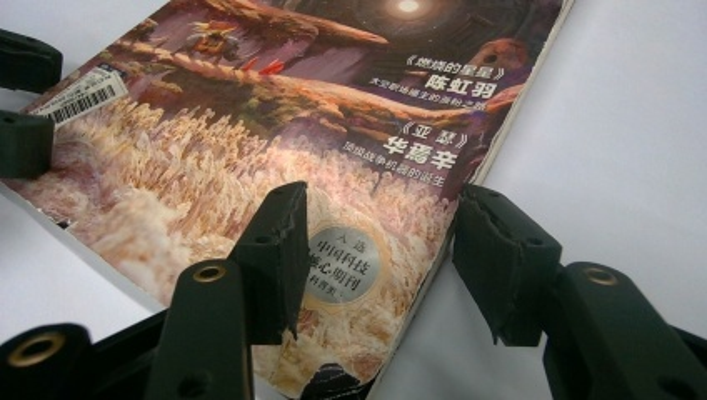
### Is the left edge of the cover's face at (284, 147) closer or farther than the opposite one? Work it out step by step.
Normal (right, down, forward): (-0.13, -0.50, -0.86)
Result: Farther

